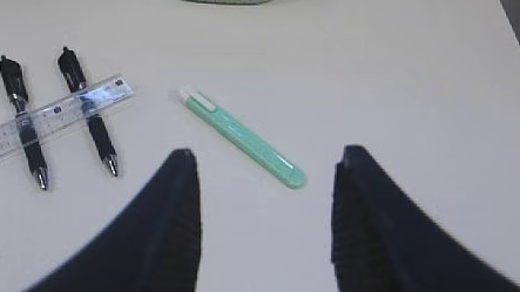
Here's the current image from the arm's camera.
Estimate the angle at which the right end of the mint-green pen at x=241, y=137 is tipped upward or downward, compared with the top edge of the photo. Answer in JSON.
{"direction": "down", "degrees": 38}
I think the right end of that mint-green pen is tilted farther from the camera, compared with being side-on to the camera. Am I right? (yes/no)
no
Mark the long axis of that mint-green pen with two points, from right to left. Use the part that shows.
x=303, y=185 and x=181, y=89
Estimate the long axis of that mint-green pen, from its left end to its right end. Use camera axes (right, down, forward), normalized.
x=0.75, y=0.57, z=-0.34
